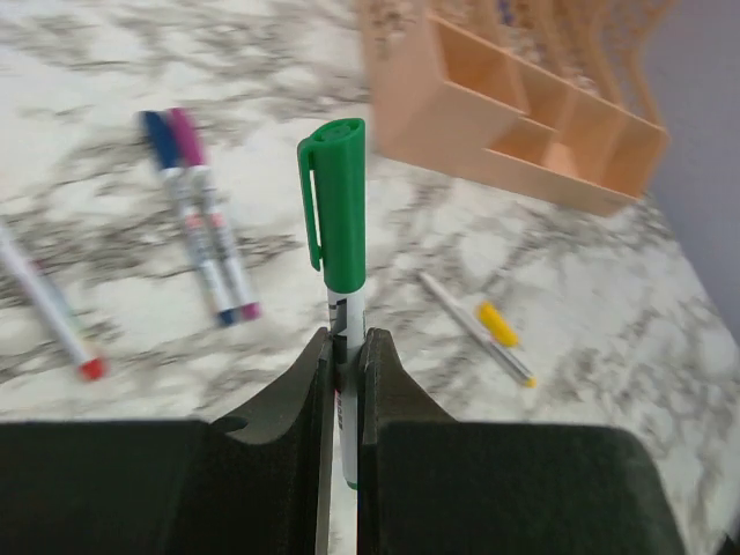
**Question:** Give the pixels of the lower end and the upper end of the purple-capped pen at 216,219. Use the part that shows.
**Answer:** 254,319 and 175,108

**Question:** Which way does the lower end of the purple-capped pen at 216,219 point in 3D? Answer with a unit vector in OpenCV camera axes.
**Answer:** (0.39, 0.90, -0.18)

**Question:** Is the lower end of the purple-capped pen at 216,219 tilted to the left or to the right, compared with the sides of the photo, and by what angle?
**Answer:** right by 20°

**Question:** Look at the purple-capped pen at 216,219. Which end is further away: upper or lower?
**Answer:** upper

